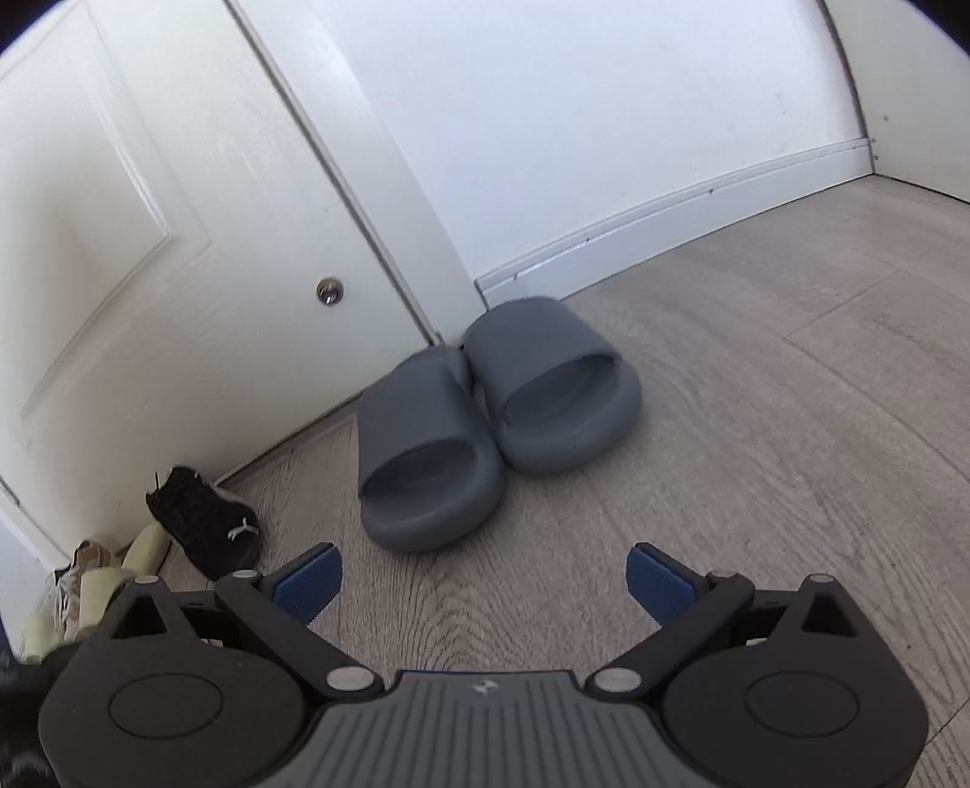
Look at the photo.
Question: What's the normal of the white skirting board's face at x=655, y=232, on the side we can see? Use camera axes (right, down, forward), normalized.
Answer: (0.18, 0.43, -0.89)

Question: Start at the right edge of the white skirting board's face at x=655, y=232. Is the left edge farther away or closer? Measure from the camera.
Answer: Closer.

